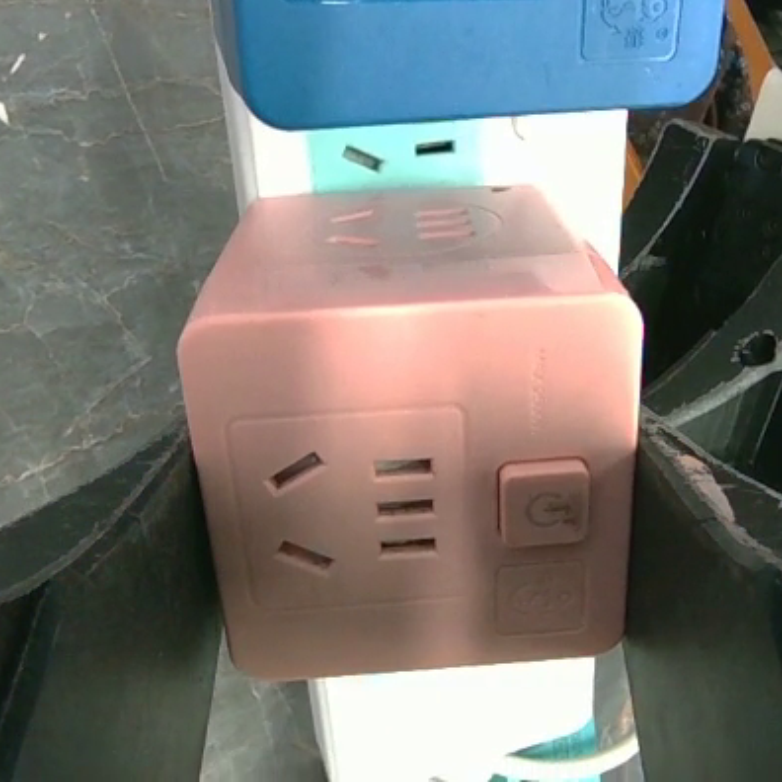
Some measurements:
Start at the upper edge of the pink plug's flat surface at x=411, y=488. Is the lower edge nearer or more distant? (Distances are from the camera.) more distant
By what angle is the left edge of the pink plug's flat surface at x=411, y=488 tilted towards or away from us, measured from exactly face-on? 3 deg towards us
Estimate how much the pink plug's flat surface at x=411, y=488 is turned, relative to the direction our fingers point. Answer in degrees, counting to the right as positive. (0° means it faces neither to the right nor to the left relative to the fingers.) 4
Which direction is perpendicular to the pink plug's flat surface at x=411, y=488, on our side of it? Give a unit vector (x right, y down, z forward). (0.02, 0.34, -0.94)
